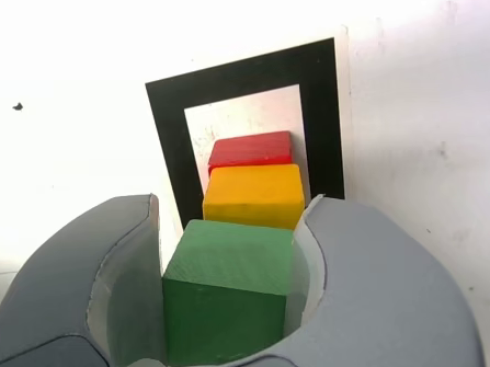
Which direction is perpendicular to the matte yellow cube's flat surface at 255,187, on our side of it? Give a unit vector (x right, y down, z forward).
[-0.04, -0.89, -0.46]
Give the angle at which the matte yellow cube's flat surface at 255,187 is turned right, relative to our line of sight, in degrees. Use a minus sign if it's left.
-4
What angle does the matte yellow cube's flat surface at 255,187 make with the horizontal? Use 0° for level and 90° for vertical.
85°
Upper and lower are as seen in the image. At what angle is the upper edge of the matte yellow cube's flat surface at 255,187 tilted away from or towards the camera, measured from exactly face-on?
Away by 62°
